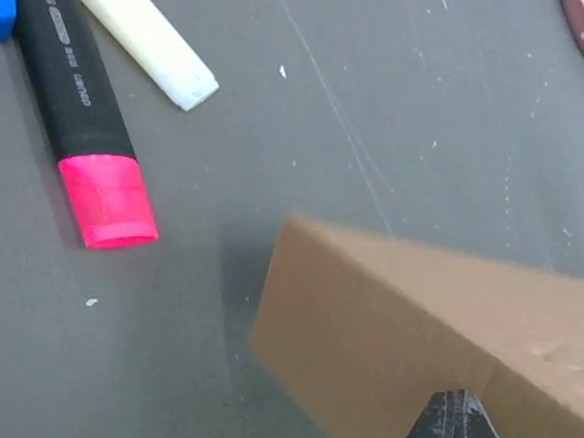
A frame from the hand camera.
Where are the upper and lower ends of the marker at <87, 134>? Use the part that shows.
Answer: <37, 0> and <127, 246>
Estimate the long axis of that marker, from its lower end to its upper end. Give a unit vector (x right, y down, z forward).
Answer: (-0.29, -0.93, 0.24)
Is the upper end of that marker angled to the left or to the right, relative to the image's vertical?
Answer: left
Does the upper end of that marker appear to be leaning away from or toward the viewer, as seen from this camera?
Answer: away
